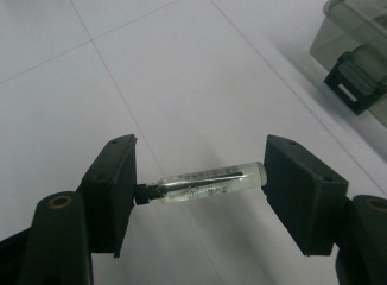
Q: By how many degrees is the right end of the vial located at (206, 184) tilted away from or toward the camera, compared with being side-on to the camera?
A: Away from the camera by 10°
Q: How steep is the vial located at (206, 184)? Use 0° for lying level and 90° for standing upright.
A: 6°
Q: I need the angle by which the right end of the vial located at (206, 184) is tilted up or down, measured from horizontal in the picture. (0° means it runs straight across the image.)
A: Up by 11°
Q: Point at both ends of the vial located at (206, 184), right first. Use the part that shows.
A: (266, 173) and (148, 195)
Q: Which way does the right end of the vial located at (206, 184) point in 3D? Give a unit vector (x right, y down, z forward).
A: [0.98, -0.17, 0.14]
